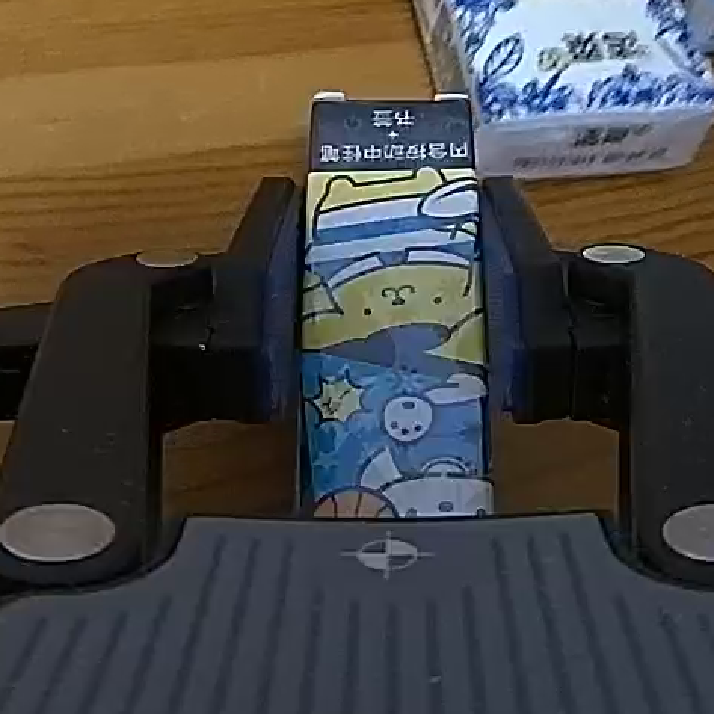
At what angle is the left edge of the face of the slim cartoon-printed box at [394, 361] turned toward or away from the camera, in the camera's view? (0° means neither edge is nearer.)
away by 2°
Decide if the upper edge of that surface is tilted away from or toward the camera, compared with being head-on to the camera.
away
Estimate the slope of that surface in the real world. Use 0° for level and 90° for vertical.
14°
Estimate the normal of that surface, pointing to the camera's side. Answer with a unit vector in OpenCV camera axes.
x=-0.06, y=-0.38, z=-0.92
